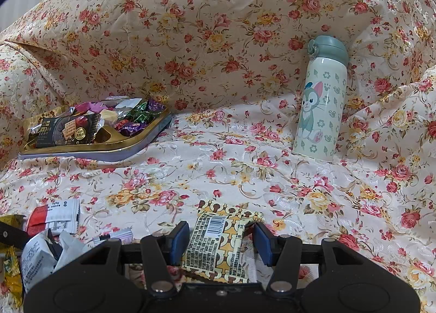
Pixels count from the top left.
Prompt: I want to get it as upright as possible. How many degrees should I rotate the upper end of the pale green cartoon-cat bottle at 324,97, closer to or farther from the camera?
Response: turn it 22 degrees closer to the camera

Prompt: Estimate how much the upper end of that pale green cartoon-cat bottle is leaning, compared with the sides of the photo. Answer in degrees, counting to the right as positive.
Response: 9

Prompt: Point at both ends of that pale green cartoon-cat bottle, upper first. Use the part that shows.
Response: 331,36 and 312,158

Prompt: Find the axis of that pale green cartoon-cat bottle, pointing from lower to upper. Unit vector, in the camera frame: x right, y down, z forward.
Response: (0.17, -0.97, -0.18)

